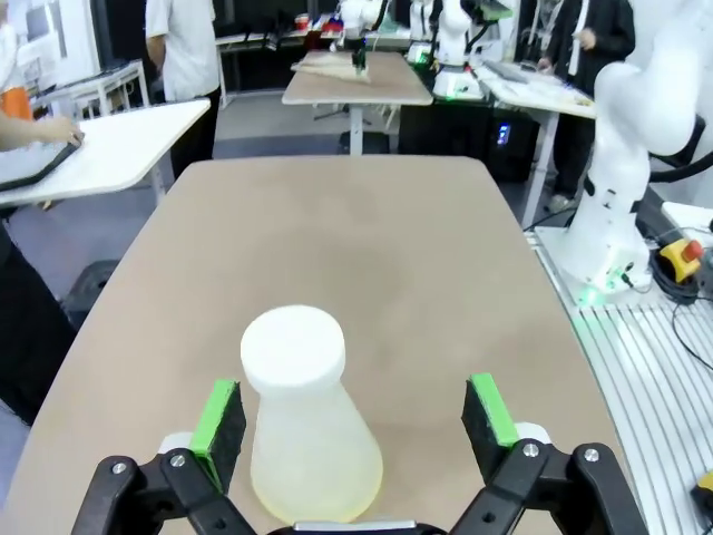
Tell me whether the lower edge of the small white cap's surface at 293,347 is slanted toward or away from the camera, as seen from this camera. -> Toward
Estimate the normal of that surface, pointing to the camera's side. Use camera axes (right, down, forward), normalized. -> x=-0.02, y=-0.75, z=-0.66
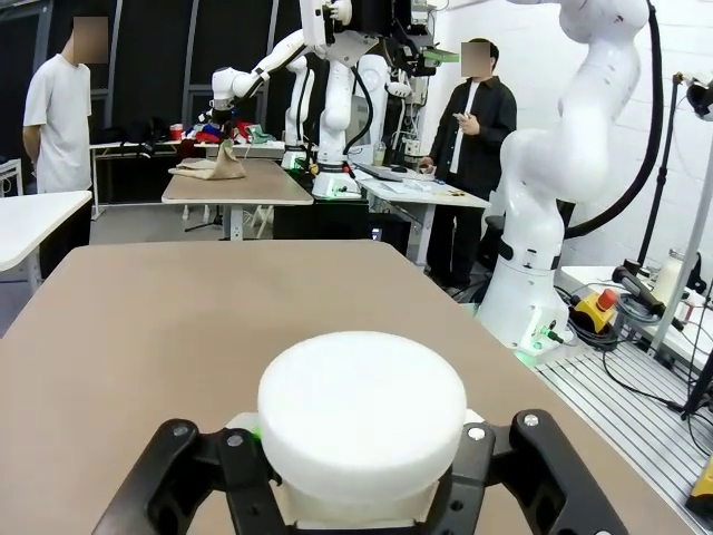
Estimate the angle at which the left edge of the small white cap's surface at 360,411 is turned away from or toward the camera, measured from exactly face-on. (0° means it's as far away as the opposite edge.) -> 1 degree away
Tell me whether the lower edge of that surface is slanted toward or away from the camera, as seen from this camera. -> Toward
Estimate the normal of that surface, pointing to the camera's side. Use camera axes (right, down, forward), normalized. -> x=-0.01, y=-0.87, z=-0.49
